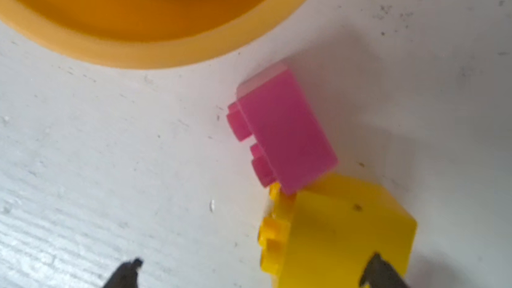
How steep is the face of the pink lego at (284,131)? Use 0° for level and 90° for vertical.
1°
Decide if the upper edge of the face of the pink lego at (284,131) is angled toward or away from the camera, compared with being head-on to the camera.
Toward
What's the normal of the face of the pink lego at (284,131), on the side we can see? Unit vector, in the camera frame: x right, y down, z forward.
[0.05, 0.26, -0.96]
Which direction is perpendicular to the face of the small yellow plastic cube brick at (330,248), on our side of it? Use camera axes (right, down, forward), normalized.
[0.02, 0.22, -0.98]
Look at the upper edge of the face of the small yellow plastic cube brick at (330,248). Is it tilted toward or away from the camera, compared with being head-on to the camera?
Toward
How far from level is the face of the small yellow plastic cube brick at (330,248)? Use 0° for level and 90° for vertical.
2°
